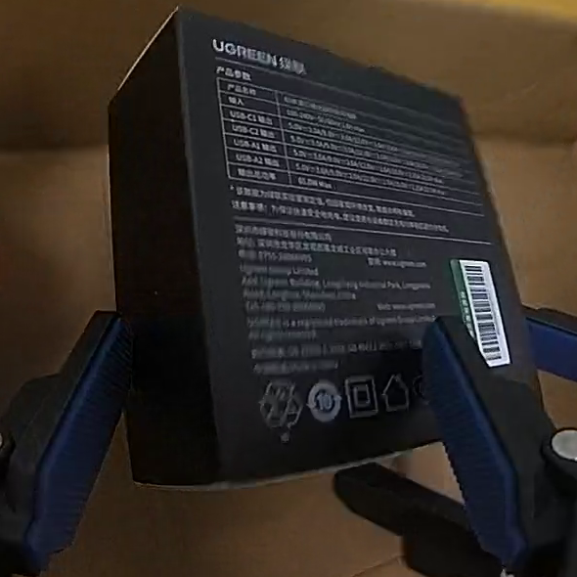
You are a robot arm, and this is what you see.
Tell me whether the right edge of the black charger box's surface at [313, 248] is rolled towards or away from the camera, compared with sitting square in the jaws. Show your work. Normal (right, down, forward): x=0.58, y=-0.23, z=-0.78
Line between the fingertips: x=1.00, y=0.00, z=0.03
Result: Away
